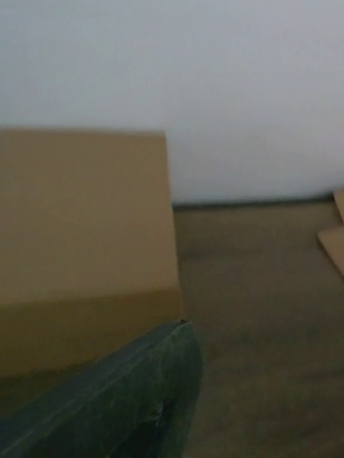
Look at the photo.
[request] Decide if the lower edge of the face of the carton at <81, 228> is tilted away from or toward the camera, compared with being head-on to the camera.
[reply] toward
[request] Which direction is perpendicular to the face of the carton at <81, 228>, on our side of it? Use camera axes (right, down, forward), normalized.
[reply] [0.03, -0.69, -0.72]
